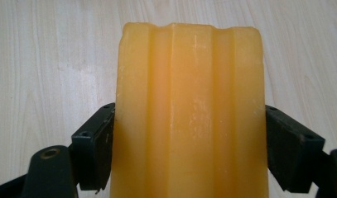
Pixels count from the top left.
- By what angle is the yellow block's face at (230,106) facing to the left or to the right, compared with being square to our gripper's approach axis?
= To the left by 1°
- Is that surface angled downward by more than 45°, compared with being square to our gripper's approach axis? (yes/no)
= No
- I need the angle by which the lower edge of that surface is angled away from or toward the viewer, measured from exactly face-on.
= Toward the viewer by 4°
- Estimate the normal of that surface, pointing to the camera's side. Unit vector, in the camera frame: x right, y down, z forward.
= (-0.01, -0.11, -0.99)
